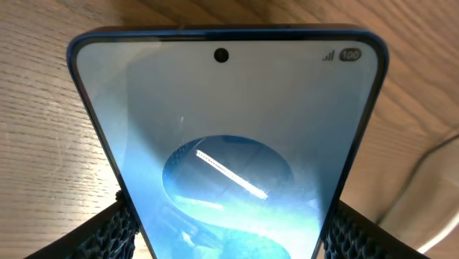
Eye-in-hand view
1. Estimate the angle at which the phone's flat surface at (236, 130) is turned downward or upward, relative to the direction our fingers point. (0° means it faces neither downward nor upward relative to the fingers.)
5° down.
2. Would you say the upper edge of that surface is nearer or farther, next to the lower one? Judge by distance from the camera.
Nearer.
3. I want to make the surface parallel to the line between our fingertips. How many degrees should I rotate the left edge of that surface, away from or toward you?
Turn it 1° toward me.
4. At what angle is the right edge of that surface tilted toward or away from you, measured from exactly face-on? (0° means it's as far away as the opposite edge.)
1° toward.
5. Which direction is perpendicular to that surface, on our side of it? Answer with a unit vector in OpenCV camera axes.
(-0.04, 0.52, -0.85)
